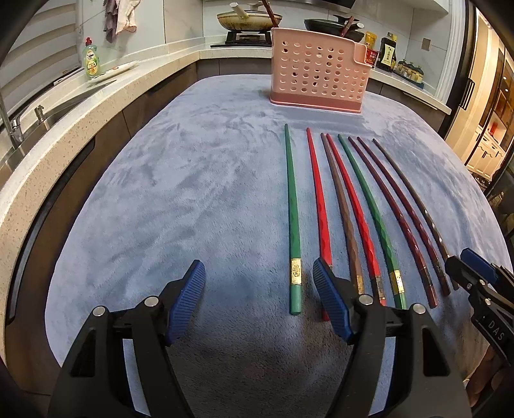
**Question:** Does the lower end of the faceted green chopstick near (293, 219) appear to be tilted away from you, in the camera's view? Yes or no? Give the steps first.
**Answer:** Ends: lower (295, 314); upper (285, 123)
Axis, upper to lower (right, down, forward): [-0.07, 0.77, -0.63]
Result: no

